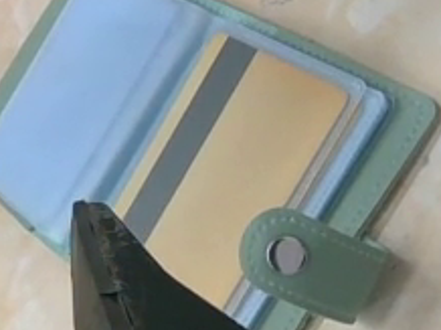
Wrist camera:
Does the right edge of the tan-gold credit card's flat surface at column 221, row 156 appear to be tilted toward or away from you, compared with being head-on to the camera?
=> toward
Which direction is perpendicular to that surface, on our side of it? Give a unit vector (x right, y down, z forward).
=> [-0.51, -0.26, -0.82]
